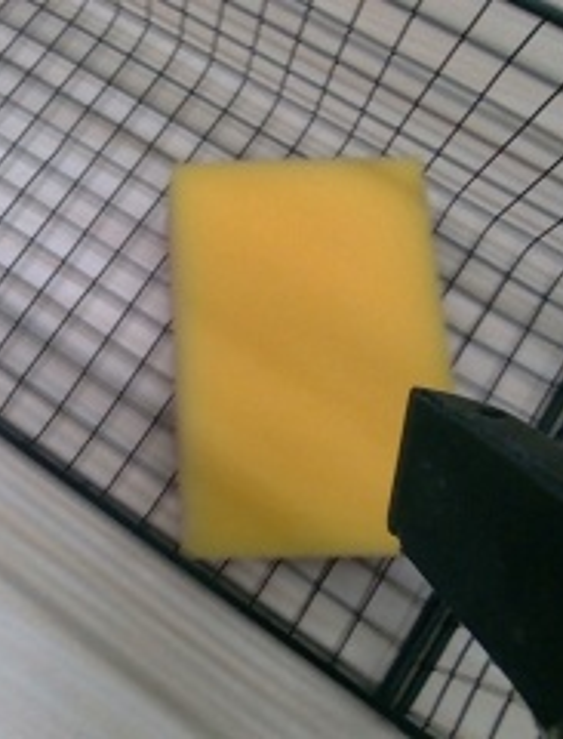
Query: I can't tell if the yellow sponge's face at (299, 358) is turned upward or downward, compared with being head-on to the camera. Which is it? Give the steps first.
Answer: Normal (right, down, forward): x=0.19, y=-0.23, z=-0.95
Result: Upward
